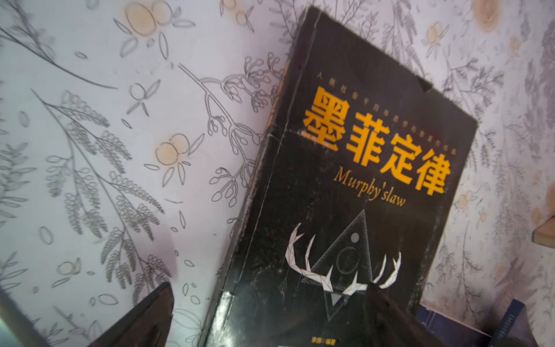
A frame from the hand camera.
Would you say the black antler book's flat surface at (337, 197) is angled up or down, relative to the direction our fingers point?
Up
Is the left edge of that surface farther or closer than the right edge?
Closer
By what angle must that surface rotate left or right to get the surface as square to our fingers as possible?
Turn it 17° left
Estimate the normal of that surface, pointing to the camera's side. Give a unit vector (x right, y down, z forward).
(0.32, 0.08, -0.94)
